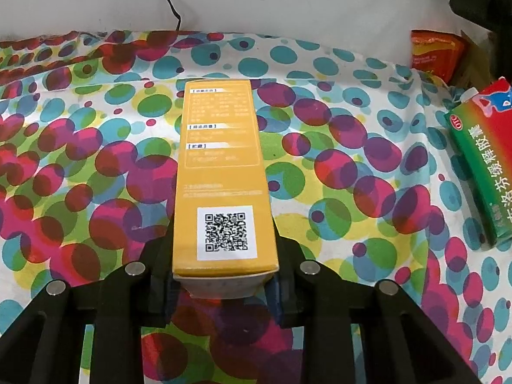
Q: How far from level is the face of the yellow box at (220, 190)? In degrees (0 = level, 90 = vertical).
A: 2 deg
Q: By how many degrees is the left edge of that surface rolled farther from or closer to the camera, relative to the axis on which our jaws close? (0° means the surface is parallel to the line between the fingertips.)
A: farther by 2 deg
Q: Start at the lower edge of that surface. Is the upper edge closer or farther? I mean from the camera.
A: farther
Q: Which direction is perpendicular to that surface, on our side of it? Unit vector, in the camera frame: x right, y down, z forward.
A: [0.08, -0.47, -0.88]
